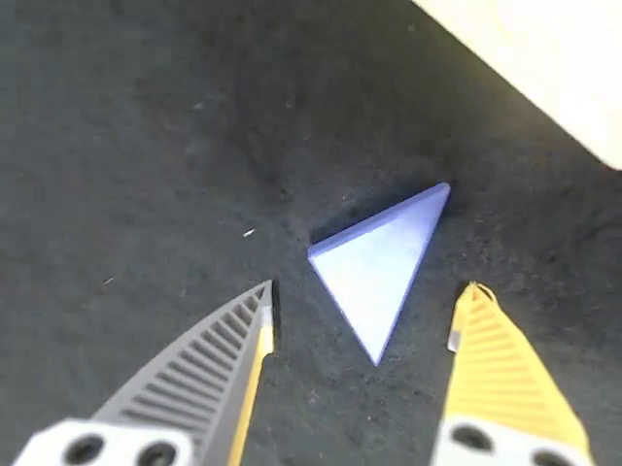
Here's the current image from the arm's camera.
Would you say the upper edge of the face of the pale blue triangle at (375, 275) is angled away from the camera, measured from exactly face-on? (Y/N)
N
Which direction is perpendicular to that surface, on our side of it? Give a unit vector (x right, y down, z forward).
(-0.07, 0.41, -0.91)
